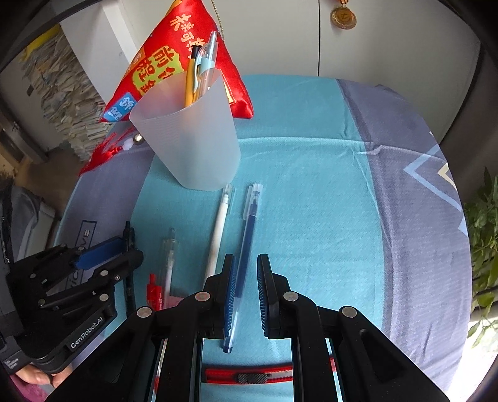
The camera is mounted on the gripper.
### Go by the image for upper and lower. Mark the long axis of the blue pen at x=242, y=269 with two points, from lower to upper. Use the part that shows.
x=229, y=353 and x=255, y=183

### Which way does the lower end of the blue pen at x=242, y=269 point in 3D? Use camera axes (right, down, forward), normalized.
x=-0.14, y=0.89, z=-0.44

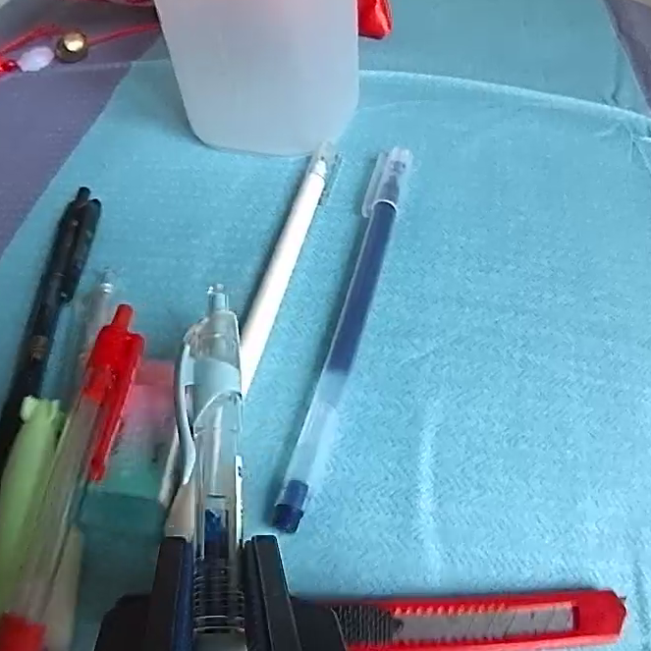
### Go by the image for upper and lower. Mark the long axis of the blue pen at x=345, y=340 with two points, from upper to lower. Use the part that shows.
x=399, y=147 and x=283, y=531

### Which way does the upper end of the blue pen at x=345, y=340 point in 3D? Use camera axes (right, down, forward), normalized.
x=0.26, y=-0.79, z=0.56

